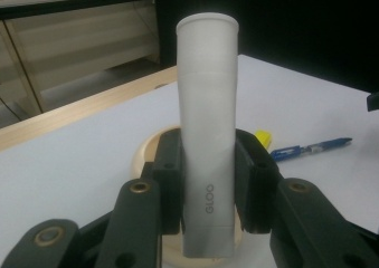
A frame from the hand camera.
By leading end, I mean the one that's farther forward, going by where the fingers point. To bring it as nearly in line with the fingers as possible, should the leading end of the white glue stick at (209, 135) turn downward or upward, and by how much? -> Turn it 75° downward.
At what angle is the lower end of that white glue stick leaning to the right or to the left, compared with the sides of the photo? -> 1° to the right.
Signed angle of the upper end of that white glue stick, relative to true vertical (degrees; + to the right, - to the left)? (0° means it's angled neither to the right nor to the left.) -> -7
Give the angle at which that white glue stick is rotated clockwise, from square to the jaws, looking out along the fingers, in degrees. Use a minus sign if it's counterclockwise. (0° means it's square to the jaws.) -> -1
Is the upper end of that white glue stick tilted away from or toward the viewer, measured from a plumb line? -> Away from the viewer.
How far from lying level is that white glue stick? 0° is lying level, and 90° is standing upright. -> 55°.
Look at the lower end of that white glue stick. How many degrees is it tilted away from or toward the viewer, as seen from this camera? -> 4° away from the viewer.
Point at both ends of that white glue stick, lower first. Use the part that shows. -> (210, 258) and (206, 13)
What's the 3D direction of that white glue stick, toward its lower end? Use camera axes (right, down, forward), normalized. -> x=0.02, y=1.00, z=0.05
